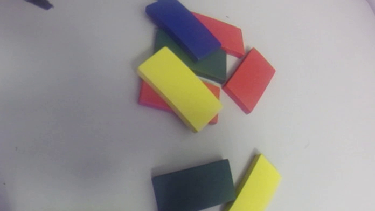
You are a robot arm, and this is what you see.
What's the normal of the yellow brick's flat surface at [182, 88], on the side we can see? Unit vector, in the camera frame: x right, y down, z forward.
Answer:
(0.33, -0.29, -0.90)
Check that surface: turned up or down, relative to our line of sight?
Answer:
Up
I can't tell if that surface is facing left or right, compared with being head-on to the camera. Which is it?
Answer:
Right
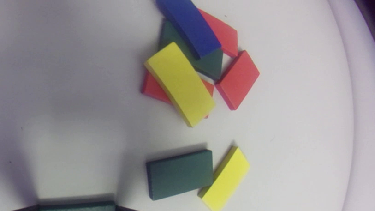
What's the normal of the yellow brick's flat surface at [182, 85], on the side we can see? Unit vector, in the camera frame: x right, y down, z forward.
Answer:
(0.50, -0.04, -0.87)
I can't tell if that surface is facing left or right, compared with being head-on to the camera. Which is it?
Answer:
Right
